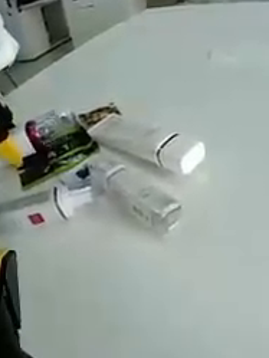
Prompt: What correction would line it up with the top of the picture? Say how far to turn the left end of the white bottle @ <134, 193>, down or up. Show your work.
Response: Ends: left <92, 163>; right <176, 223>
Result: turn it down by 35°

